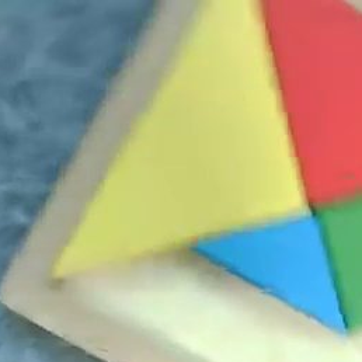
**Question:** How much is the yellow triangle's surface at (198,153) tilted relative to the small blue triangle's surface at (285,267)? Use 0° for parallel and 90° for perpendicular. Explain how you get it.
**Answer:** Normal (right, down, forward): x=-0.15, y=-0.19, z=-0.97
Other normal: x=-0.15, y=-0.18, z=-0.97
Result: 0 degrees

